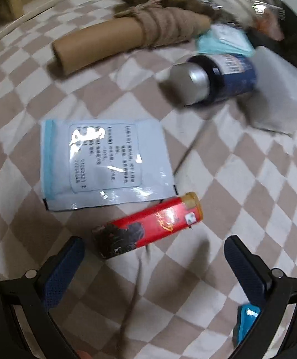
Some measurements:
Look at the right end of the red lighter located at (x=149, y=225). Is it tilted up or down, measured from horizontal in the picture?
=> Up
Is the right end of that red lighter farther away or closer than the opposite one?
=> Farther away
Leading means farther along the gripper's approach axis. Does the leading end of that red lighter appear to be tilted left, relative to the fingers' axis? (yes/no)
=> No
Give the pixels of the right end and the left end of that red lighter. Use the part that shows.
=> (x=199, y=202) and (x=97, y=247)
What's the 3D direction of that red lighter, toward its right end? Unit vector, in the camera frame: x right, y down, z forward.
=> (0.91, -0.34, 0.24)
